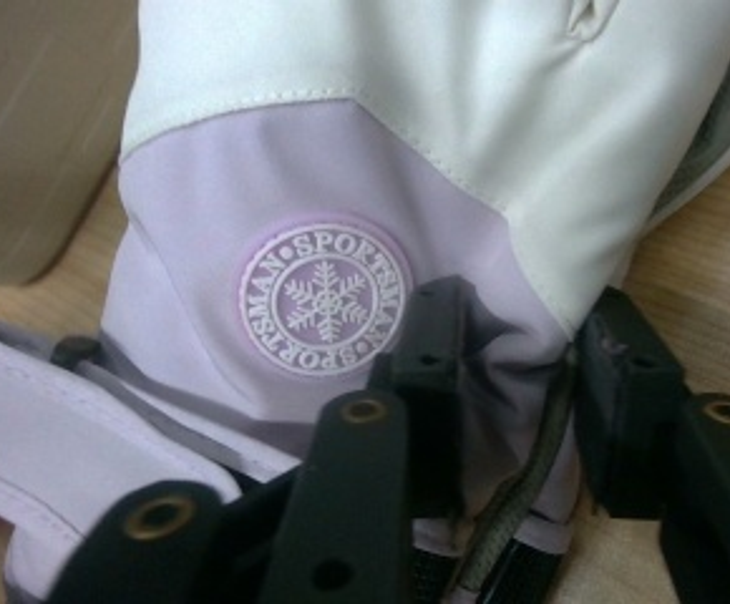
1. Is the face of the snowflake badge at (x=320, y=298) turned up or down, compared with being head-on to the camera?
Down
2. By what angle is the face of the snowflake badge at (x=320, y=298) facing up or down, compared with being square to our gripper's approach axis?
Up by 4 deg
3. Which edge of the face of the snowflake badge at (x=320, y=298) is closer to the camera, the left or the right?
Right
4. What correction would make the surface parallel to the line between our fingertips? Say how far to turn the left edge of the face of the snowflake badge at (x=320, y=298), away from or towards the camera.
Turn it away from the camera by 4 deg
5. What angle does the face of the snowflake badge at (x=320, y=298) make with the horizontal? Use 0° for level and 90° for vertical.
41 deg
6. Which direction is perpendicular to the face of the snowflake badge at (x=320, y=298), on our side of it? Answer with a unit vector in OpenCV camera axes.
(-0.09, 0.24, -0.97)
